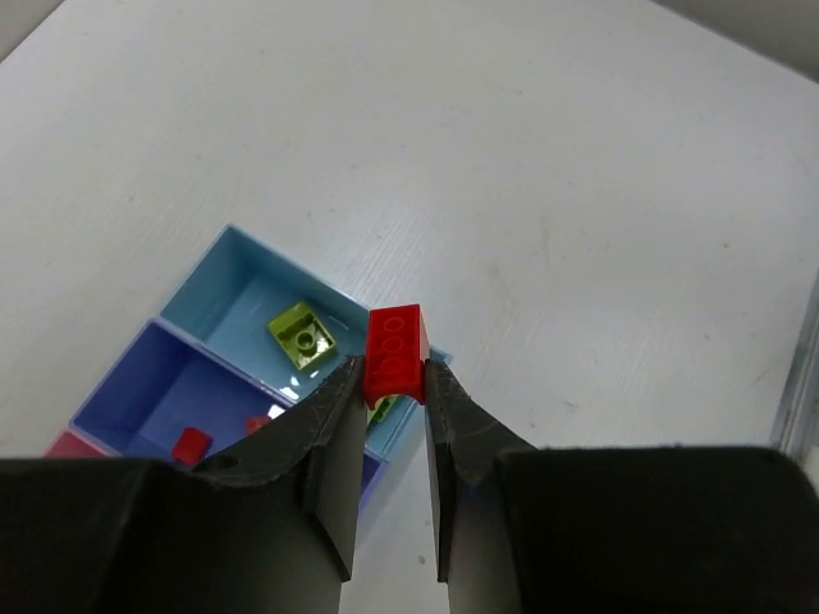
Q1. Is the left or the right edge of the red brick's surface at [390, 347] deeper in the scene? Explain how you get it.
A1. Normal (right, down, forward): (-0.14, -0.70, -0.70)
Result: the left edge

